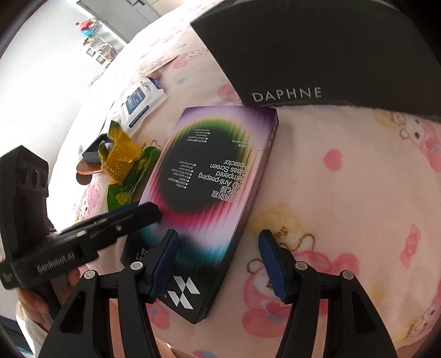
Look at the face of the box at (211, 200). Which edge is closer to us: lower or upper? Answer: lower
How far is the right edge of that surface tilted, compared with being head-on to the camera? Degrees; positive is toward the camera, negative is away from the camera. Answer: 26
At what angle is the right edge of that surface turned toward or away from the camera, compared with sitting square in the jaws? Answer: 23 degrees toward
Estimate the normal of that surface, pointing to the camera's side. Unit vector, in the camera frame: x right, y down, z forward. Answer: [-0.38, -0.36, -0.85]
